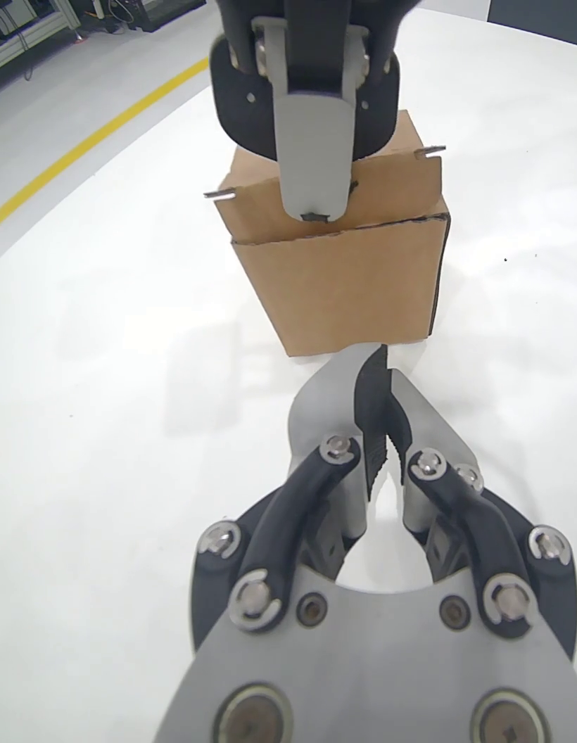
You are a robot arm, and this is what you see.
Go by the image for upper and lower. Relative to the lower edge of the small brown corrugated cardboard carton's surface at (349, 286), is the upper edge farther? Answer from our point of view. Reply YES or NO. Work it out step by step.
Normal (right, down, forward): [-0.03, 0.81, -0.59]
Result: NO
